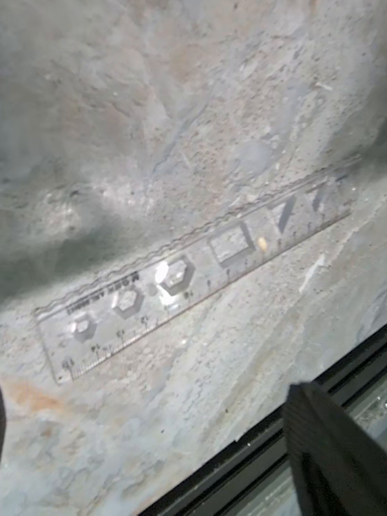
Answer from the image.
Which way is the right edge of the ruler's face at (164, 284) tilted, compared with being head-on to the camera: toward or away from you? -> Away.
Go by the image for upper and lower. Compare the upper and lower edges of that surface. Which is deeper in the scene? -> Lower.
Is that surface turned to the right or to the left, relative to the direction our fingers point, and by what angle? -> 30 degrees right.
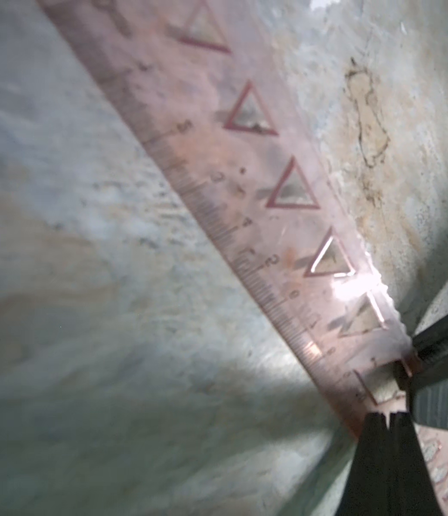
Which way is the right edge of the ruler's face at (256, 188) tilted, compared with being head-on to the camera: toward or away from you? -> Away.
